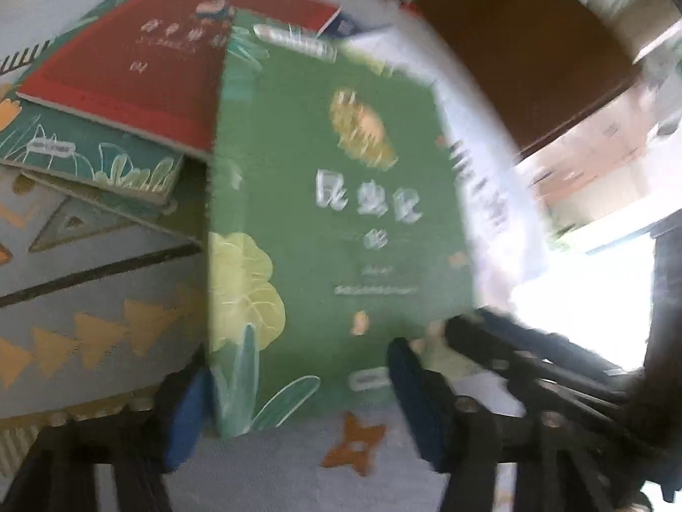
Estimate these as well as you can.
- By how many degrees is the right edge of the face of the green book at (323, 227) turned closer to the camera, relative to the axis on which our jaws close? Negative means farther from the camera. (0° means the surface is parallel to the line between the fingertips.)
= -24
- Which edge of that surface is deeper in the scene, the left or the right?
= the right edge
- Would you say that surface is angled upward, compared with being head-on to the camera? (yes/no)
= yes
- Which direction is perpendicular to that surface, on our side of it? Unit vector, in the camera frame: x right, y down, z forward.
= [0.53, -0.19, -0.83]
